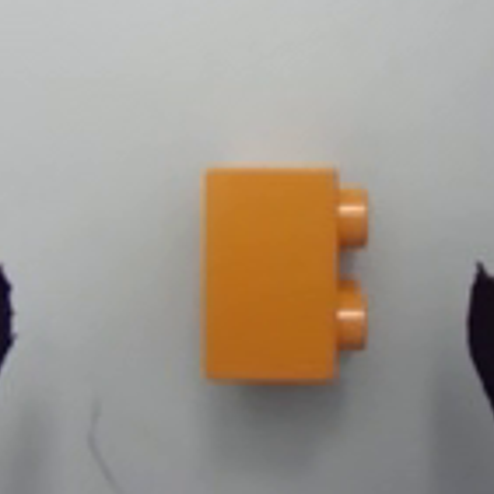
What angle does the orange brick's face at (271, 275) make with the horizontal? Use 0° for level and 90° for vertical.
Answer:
1 degree
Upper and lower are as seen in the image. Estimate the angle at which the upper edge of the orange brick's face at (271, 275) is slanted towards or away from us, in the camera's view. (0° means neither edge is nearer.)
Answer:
8 degrees towards us
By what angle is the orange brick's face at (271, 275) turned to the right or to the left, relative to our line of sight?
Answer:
3 degrees to the left
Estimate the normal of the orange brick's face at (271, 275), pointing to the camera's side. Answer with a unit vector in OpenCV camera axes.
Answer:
[-0.08, 0.10, -0.99]
